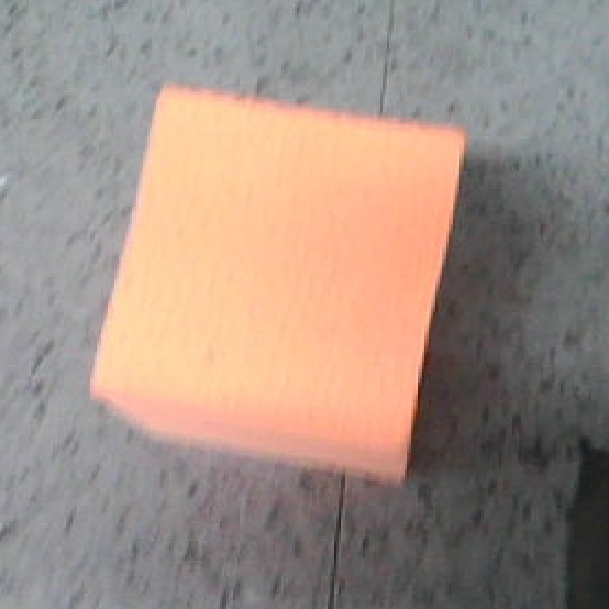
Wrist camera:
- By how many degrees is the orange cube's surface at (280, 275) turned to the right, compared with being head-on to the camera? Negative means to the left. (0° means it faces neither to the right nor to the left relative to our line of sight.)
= -3
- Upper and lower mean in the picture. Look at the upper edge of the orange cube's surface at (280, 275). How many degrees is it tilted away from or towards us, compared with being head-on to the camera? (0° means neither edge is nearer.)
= 16 degrees away from us
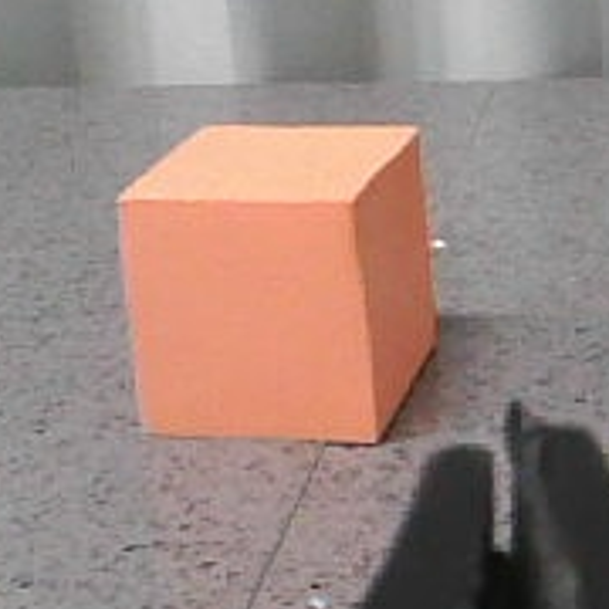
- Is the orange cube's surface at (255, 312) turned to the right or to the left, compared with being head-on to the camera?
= To the left
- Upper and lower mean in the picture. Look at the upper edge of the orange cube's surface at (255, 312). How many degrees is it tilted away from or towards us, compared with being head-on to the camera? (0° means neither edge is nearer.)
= 24 degrees towards us
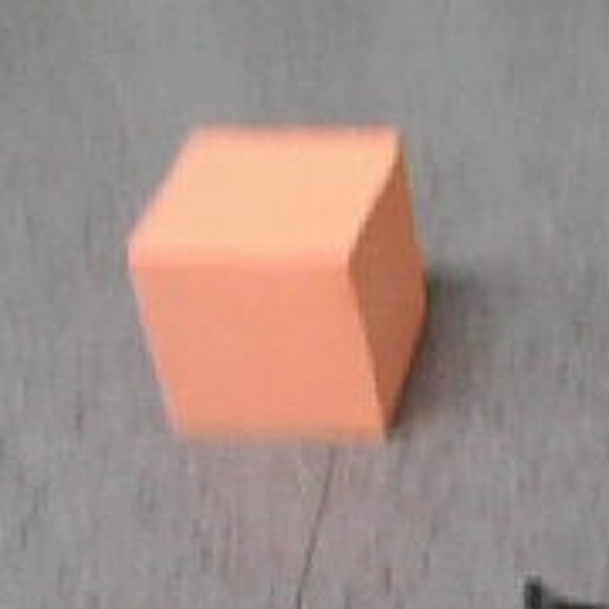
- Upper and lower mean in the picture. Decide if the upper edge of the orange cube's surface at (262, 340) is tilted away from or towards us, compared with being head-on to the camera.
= Towards us
